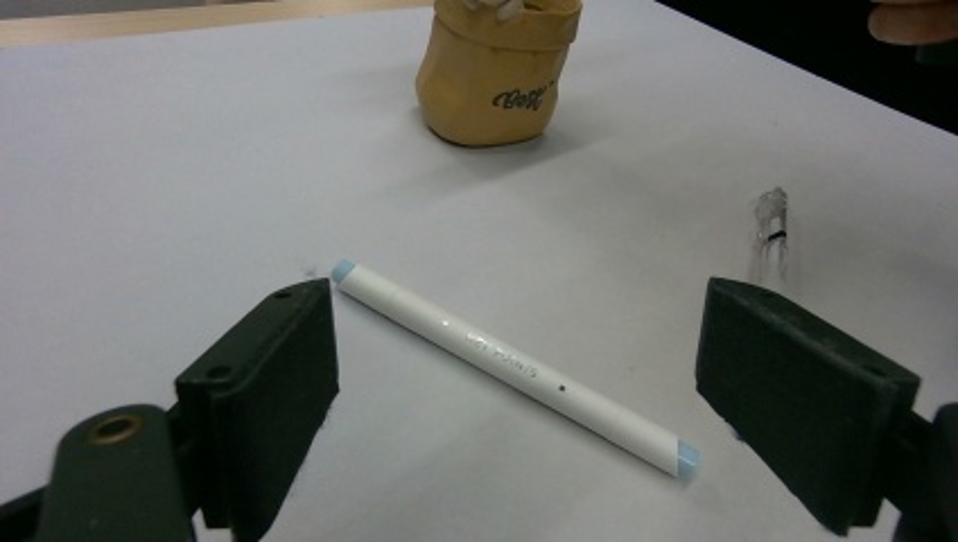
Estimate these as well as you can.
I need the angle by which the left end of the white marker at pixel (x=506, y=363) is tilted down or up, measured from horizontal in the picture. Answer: 29° up.
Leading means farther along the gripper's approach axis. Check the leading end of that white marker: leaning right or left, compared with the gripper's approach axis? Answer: Left.
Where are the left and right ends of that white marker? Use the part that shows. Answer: (x=335, y=269) and (x=696, y=468)
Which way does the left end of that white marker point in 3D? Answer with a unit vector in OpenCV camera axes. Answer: x=-0.86, y=-0.44, z=0.24
